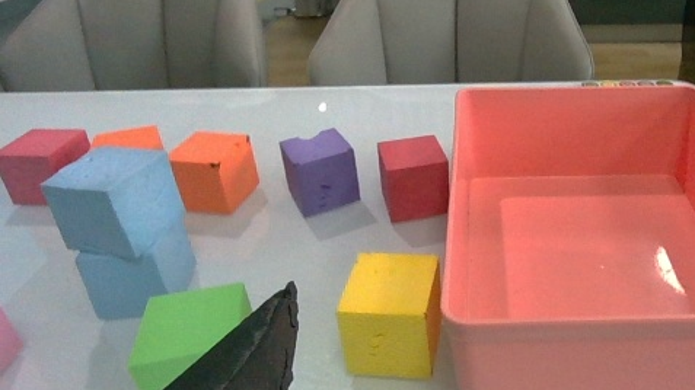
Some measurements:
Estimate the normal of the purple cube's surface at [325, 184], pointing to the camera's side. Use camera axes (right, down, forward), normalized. [0.33, 0.50, -0.80]
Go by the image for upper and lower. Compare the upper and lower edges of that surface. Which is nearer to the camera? the upper edge
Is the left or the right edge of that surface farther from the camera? the right edge
